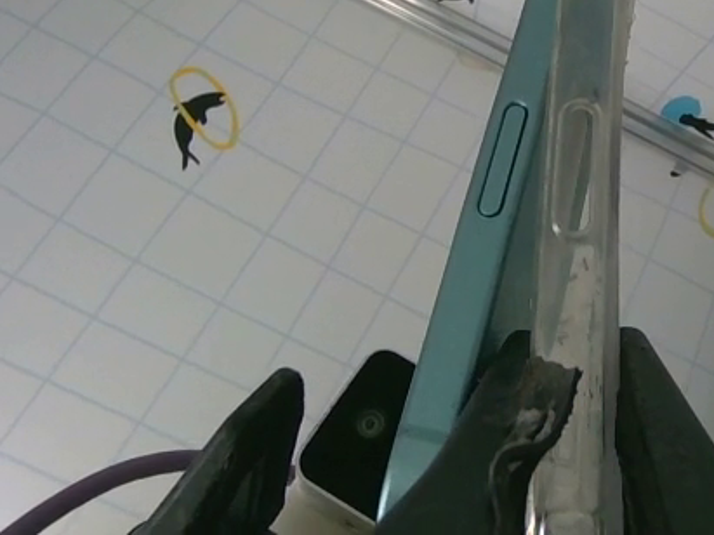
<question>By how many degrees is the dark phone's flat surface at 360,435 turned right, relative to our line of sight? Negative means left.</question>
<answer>8</answer>
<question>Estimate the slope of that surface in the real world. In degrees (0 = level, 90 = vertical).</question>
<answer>86°</answer>
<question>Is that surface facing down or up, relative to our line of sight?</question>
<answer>up</answer>
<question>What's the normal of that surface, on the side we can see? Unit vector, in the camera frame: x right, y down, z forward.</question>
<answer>[0.13, -0.36, -0.92]</answer>
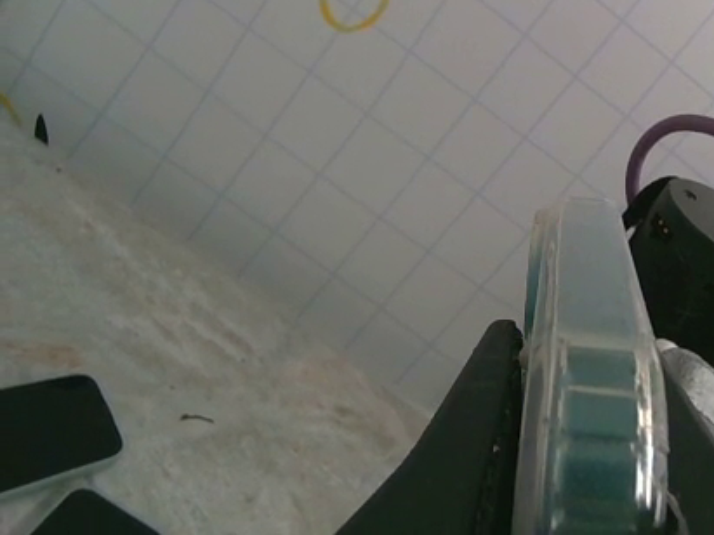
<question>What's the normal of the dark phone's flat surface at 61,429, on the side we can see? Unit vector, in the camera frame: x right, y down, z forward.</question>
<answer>[0.52, -0.66, -0.54]</answer>
